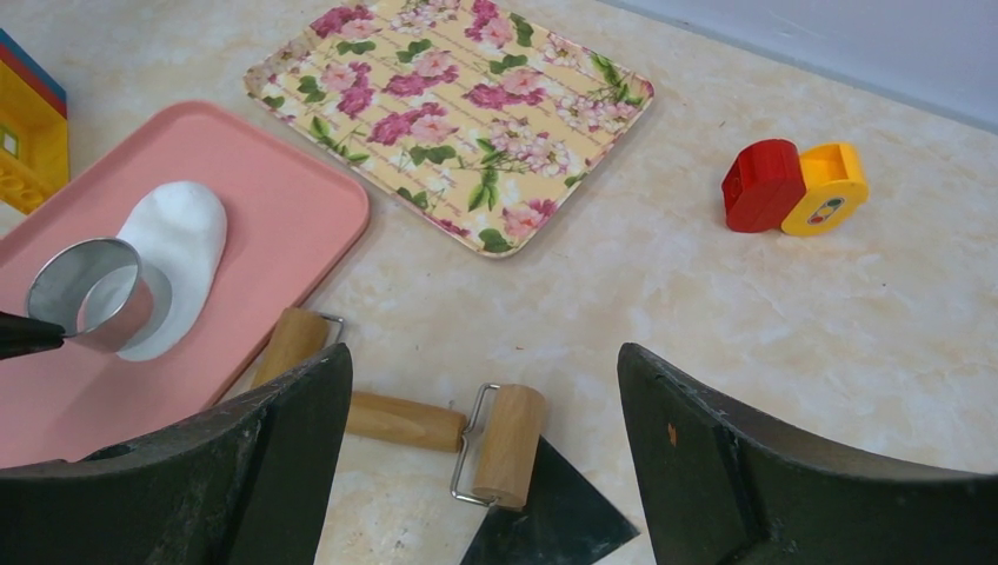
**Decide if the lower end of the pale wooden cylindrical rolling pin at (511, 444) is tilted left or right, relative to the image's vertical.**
left

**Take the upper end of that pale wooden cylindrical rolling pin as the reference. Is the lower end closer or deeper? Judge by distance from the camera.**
closer

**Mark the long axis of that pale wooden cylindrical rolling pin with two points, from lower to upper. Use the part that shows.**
(495, 504) and (526, 386)

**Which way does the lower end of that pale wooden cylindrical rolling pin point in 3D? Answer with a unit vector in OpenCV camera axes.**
(-0.26, 0.80, -0.54)

